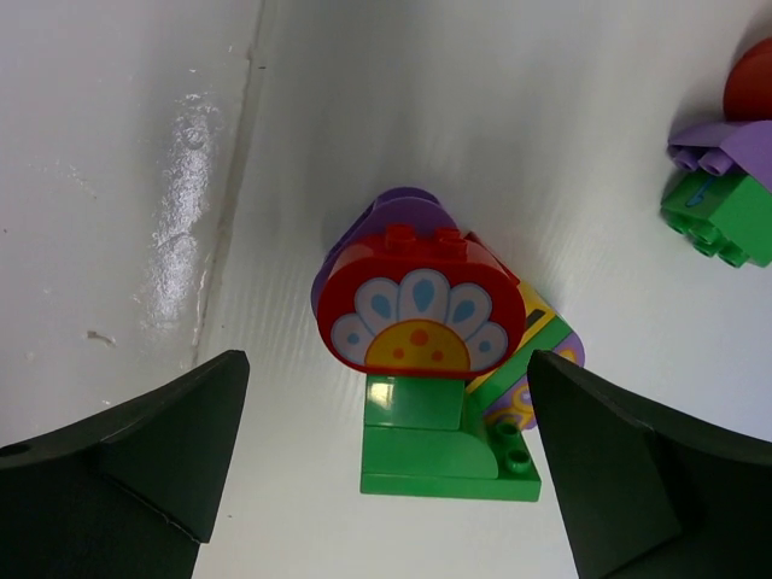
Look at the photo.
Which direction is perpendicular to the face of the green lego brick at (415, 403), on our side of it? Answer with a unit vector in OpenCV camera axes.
[-0.02, 0.30, -0.95]
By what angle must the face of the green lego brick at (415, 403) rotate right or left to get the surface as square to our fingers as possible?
Turn it 1° right
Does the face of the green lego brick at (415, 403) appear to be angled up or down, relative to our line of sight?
Down
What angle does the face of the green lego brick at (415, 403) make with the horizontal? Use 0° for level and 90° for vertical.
2°
